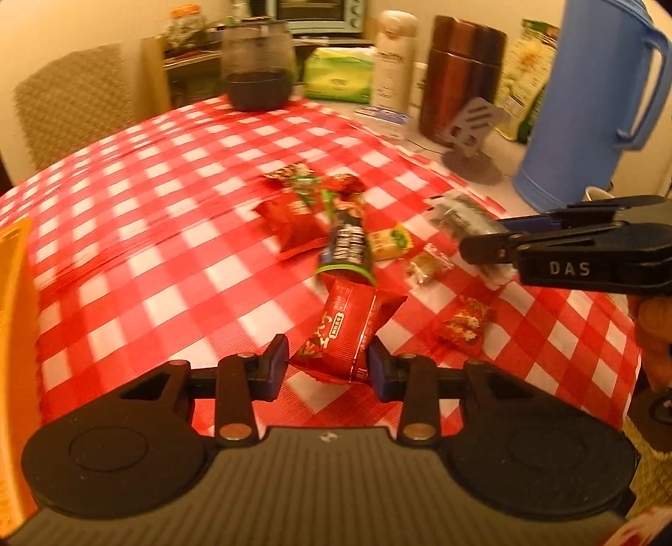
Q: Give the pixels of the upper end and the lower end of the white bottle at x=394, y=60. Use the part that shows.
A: x=397, y=10 and x=389, y=111
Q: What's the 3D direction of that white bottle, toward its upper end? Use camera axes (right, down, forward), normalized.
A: [0.02, -0.66, -0.75]
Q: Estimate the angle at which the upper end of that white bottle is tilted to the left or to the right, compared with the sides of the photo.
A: To the right by 5°
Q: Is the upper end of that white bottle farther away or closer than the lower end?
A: Closer
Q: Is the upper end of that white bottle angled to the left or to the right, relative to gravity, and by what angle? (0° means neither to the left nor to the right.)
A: To the left by 2°
